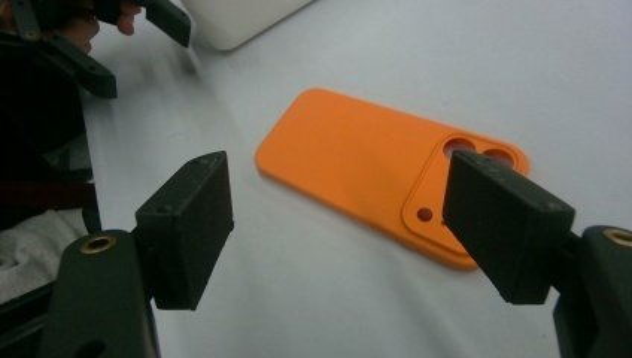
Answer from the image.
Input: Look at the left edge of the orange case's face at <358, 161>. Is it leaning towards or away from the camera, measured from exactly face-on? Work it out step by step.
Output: Normal (right, down, forward): x=-0.27, y=-0.49, z=-0.83
Result: Away
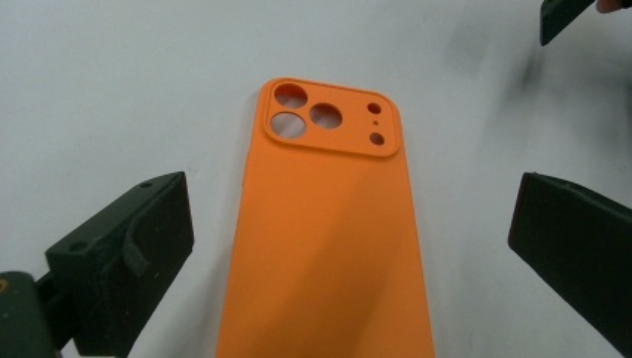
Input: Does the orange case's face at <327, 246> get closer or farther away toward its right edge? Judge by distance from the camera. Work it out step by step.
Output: Normal (right, down, forward): x=0.18, y=-0.51, z=-0.84
Result: Farther away
